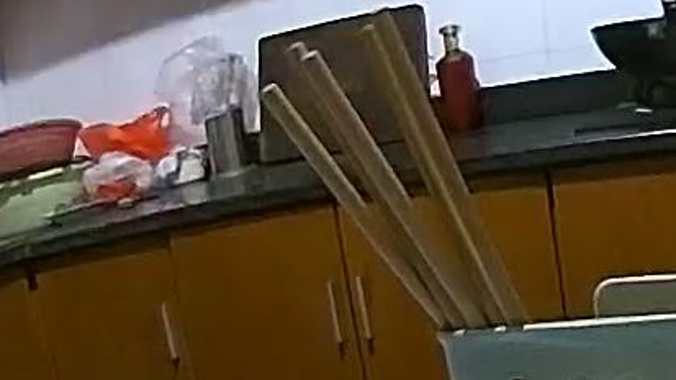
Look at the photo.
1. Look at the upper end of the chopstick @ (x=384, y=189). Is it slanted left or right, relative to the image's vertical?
left
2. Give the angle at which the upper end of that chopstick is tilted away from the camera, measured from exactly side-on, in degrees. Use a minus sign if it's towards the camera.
-18
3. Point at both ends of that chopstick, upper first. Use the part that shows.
(x=301, y=45) and (x=471, y=331)
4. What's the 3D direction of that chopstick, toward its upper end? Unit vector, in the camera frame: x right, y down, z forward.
[-0.52, -0.81, -0.28]
